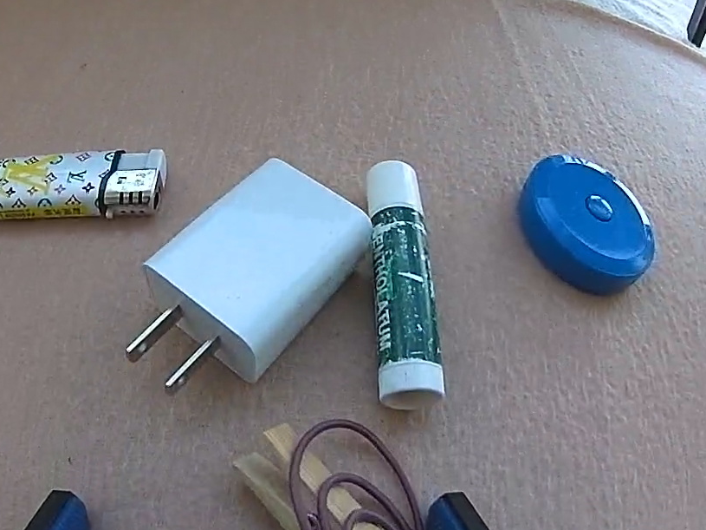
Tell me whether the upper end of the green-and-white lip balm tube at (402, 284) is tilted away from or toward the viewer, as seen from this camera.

Away from the viewer.

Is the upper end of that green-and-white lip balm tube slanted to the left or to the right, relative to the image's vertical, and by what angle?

5° to the left.

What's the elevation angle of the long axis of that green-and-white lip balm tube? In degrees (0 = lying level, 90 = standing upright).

2°.

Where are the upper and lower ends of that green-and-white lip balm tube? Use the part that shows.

(388, 160) and (410, 408)

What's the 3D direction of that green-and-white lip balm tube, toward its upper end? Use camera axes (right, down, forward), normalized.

[-0.03, -0.85, 0.53]

